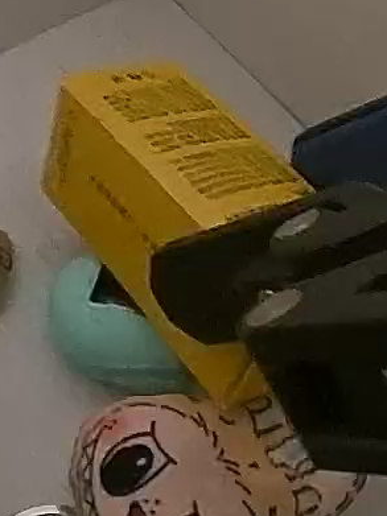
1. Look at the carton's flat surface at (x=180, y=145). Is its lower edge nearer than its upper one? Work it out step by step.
Normal (right, down, forward): (0.31, -0.63, -0.71)
Result: Yes
